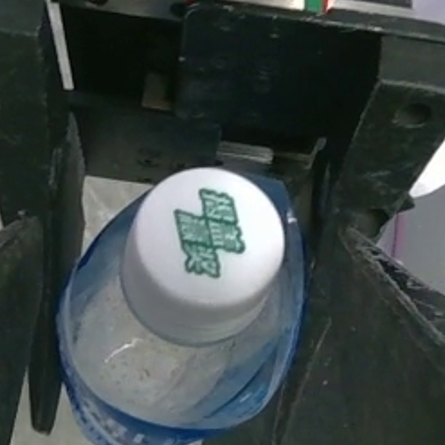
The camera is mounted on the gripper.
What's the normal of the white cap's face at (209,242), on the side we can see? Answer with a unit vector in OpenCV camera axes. [0.15, -0.40, -0.90]
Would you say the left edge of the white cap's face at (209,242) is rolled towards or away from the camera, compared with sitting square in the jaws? Towards the camera.
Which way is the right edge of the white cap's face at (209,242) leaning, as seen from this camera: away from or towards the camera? Away from the camera.
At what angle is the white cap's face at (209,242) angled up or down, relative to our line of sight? 22 degrees up.
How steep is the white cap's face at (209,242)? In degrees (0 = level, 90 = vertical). 18 degrees.
